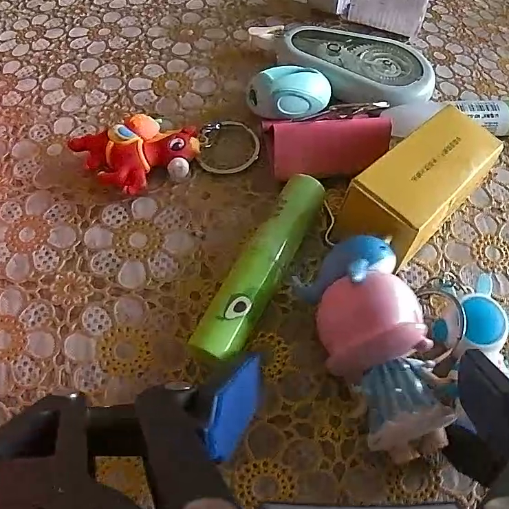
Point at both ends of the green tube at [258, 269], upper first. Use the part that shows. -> [313, 178] and [206, 362]
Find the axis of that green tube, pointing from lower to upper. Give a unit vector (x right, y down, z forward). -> [0.46, -0.76, 0.46]
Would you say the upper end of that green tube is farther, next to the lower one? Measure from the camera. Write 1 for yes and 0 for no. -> 1
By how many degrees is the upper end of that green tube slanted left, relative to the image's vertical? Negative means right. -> -30
